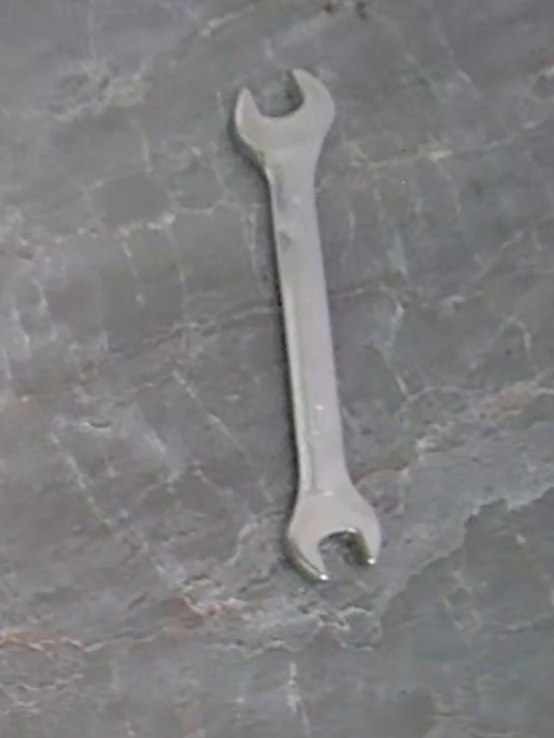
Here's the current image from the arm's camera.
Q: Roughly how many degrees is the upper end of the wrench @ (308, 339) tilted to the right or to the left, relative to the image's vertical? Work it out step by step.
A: Ends: upper (280, 74); lower (333, 578)
Result: 6 degrees left.
